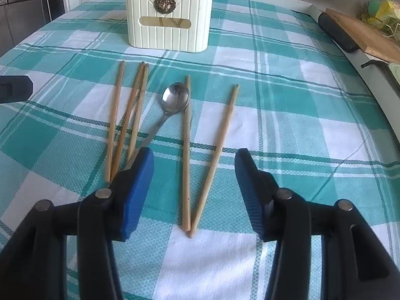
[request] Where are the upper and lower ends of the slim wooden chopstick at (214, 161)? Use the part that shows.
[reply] (236, 84) and (189, 237)
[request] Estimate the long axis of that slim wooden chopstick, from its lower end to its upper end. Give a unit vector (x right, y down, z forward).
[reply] (0.28, -0.76, 0.59)
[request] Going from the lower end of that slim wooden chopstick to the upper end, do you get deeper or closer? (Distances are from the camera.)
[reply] Deeper
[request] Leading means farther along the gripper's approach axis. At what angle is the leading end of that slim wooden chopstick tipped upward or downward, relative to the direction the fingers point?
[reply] Upward by 23°
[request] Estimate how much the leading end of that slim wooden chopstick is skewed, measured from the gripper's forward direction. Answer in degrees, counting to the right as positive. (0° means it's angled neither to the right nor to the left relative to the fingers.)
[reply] 19
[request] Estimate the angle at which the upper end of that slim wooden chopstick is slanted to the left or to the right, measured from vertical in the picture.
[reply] To the right by 17°
